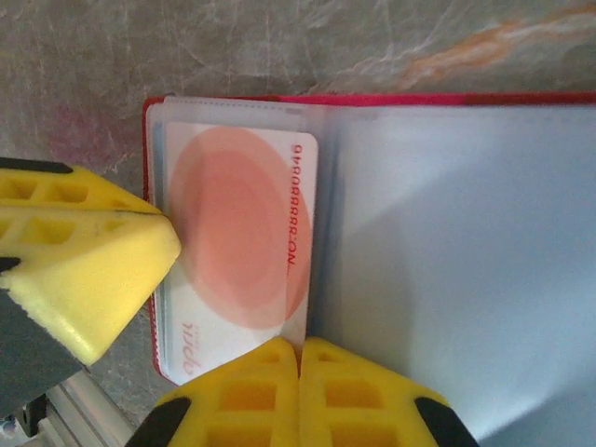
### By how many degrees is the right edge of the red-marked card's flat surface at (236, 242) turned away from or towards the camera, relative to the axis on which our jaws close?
34 degrees towards.

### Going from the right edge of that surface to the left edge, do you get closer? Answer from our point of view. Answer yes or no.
No.

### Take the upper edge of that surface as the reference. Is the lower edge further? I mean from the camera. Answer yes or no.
Yes.

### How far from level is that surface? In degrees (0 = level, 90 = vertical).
2 degrees.

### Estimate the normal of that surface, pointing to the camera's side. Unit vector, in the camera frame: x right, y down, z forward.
(-0.57, 0.18, -0.80)

